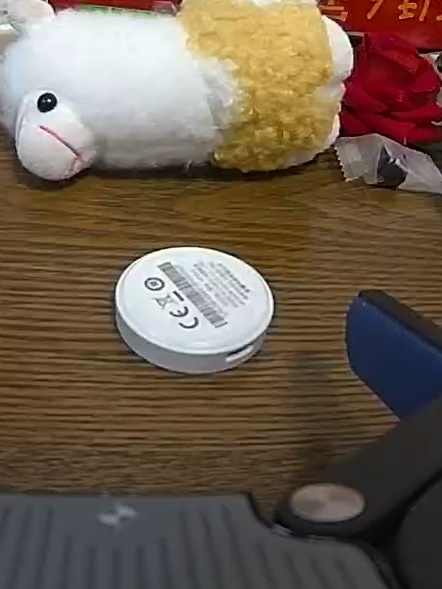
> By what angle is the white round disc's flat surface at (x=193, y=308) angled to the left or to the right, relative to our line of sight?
9° right
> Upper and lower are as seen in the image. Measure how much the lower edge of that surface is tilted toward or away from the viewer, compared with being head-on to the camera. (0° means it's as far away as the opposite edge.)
45° toward
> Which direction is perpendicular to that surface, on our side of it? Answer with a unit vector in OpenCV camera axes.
(0.13, -0.72, -0.68)
